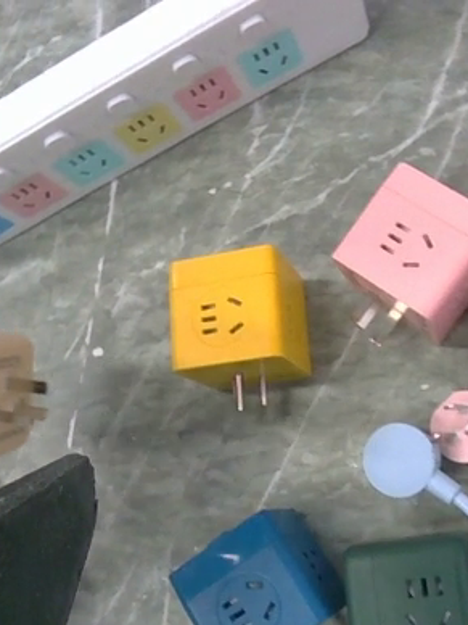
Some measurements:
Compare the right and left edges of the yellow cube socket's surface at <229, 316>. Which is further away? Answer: The left edge.
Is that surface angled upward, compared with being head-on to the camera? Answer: Yes.
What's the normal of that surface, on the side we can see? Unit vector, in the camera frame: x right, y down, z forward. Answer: [-0.37, -0.25, -0.89]
